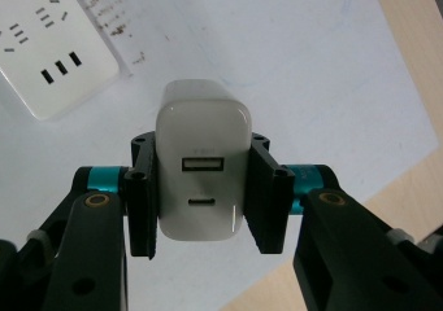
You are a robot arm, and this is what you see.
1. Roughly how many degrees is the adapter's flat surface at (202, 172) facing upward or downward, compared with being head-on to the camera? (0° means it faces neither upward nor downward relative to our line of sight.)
22° down
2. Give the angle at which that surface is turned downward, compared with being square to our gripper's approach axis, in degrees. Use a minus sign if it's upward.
0
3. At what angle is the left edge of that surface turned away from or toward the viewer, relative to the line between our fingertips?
0°
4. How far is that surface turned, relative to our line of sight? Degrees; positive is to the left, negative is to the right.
-7
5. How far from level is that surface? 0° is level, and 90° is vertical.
15°
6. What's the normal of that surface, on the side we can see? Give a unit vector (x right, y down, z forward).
(0.17, 0.31, -0.94)
